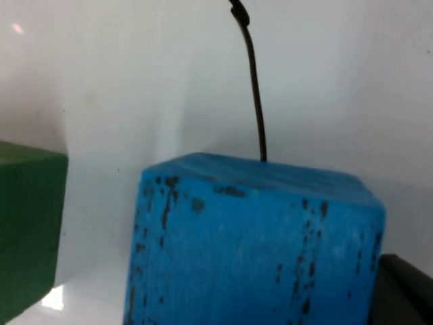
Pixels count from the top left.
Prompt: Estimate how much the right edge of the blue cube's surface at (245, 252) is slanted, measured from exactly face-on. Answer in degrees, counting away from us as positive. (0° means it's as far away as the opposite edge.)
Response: -4

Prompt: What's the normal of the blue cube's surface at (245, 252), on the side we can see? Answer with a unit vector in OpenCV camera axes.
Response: [-0.13, 0.06, -0.99]

